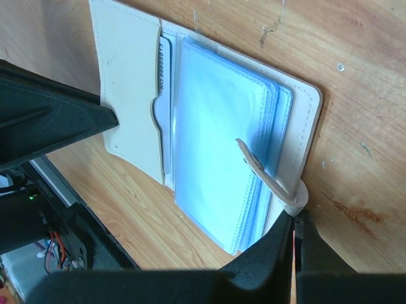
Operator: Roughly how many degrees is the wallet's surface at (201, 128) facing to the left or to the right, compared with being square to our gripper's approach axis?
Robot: 37° left
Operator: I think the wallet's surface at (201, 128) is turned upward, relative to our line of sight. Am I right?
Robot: nope
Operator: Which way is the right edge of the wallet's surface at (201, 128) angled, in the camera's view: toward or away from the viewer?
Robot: toward
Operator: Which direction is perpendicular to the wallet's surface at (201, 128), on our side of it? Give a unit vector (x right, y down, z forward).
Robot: x=-0.78, y=0.25, z=-0.58
